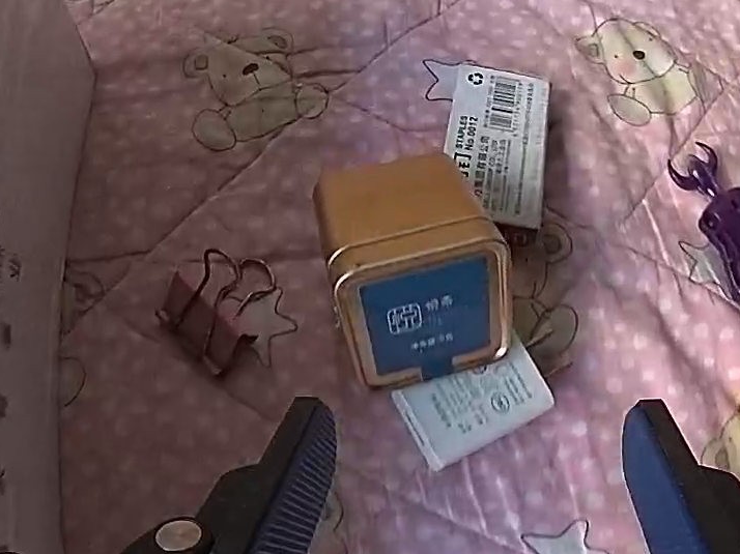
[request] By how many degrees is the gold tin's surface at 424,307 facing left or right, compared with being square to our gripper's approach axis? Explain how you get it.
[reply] Normal (right, down, forward): x=0.16, y=0.60, z=-0.79
Fingers: x=0.15, y=-0.31, z=0.94
Result: 18 degrees right
